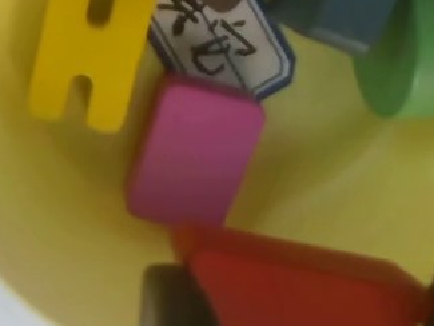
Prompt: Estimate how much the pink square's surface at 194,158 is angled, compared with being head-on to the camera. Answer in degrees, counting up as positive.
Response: -17

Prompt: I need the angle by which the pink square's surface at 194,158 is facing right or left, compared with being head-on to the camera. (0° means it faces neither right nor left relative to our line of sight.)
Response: Right by 8°.

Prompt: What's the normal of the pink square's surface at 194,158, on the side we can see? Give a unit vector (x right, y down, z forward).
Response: x=0.15, y=0.30, z=-0.94

